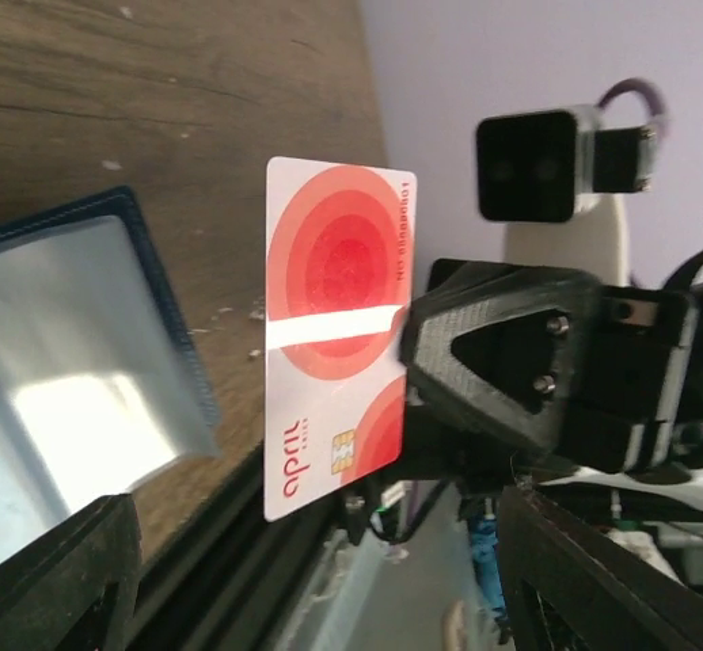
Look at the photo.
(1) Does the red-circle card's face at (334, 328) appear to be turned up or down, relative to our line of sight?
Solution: Down
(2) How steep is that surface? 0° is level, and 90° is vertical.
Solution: 26 degrees
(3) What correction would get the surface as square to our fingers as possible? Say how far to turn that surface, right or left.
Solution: Turn it 45 degrees left
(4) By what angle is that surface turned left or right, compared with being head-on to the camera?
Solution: 47 degrees right
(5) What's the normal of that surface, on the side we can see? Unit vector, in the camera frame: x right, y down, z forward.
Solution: x=0.74, y=0.17, z=-0.65
